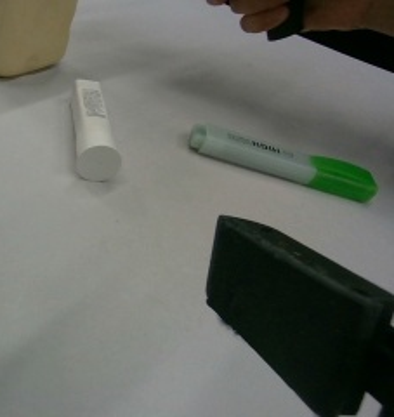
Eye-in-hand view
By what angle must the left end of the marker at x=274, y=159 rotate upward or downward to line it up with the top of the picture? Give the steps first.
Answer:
Ends: left x=190, y=134; right x=378, y=189
Result: Turn it down by 16 deg
